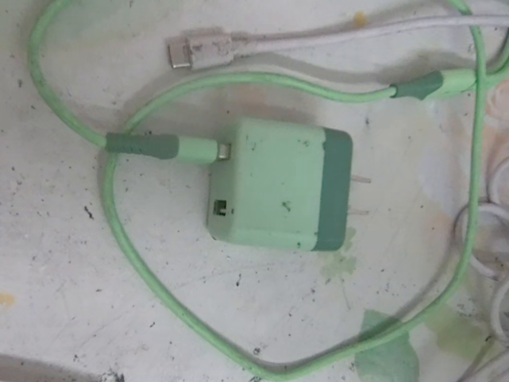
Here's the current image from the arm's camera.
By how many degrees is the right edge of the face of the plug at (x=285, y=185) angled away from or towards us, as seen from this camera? Away from us by 26°.
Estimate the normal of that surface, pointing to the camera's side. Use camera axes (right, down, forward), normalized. [0.38, 0.02, -0.92]
